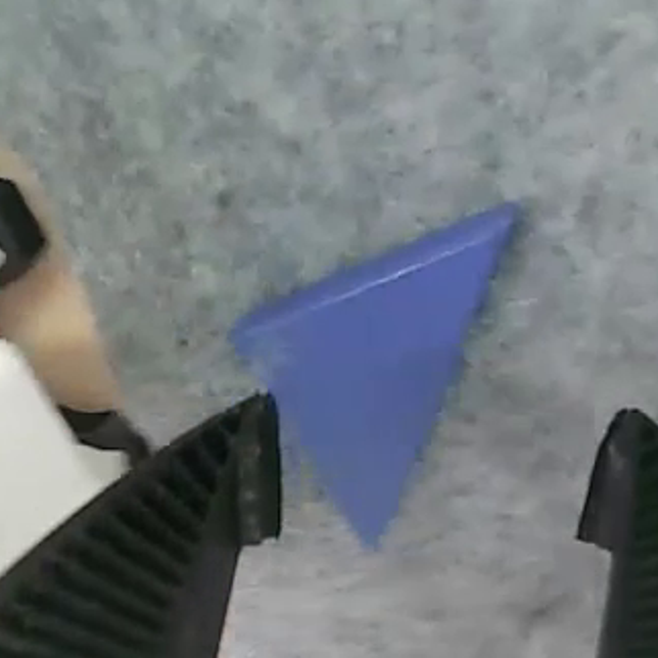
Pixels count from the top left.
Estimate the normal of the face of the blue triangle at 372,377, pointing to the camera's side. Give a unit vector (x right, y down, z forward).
x=-0.26, y=0.54, z=-0.80
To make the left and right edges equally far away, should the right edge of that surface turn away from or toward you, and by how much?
Turn it away from me by 16°.
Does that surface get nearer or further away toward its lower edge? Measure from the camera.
Further away.
